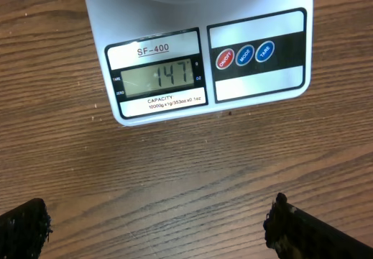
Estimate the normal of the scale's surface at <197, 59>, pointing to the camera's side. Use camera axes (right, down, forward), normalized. (0.10, 0.33, -0.94)
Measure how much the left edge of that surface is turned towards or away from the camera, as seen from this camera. Towards by 8°
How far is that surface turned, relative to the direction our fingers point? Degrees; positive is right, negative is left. 0
